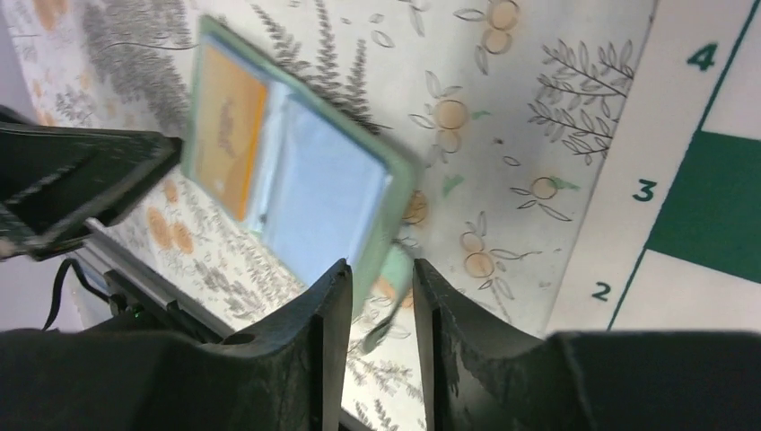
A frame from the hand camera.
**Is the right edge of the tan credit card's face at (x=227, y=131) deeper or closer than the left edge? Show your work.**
Normal (right, down, forward): (-0.64, 0.23, -0.73)
Result: Closer

